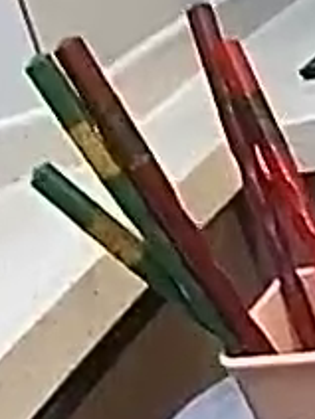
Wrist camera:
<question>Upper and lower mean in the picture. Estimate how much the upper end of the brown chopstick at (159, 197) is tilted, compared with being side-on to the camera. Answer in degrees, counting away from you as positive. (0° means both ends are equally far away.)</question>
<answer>-15</answer>
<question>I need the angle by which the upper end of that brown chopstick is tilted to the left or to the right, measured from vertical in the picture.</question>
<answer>to the left by 32 deg</answer>
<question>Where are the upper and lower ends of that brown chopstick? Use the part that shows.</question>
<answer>(63, 39) and (260, 354)</answer>
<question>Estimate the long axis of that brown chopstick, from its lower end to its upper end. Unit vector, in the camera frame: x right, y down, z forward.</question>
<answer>[-0.53, -0.81, -0.26]</answer>
